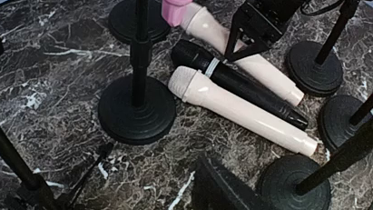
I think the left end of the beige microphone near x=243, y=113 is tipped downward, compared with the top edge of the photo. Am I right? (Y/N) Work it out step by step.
Ends: left x=172, y=75; right x=315, y=151
Result: N

